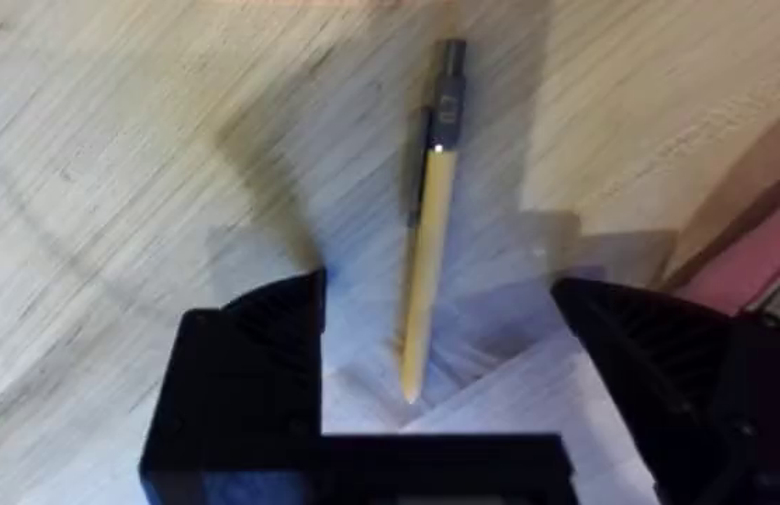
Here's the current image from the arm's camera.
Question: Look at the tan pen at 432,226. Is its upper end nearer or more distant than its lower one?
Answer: Nearer.

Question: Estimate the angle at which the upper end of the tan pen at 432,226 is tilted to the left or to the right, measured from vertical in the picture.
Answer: To the right by 7 degrees.

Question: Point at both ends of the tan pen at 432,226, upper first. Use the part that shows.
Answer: 456,39 and 409,401

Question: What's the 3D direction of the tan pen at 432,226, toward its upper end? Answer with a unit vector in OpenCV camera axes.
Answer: (0.08, -0.89, -0.46)

